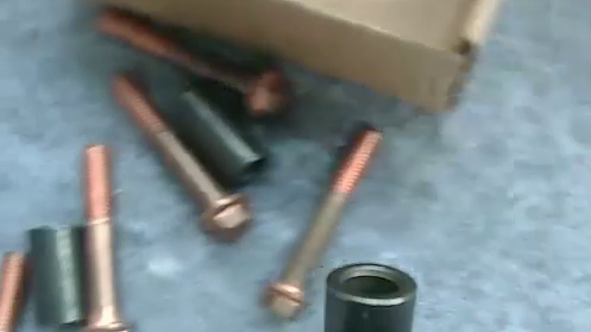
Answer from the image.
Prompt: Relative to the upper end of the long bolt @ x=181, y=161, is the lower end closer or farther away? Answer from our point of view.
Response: Closer.

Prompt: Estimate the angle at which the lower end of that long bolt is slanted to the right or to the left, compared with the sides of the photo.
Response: 39 deg right.

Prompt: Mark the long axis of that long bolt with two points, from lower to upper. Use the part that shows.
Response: x=240, y=235 and x=114, y=77

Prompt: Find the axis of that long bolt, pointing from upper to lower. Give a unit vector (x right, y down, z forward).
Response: (0.59, 0.70, -0.41)

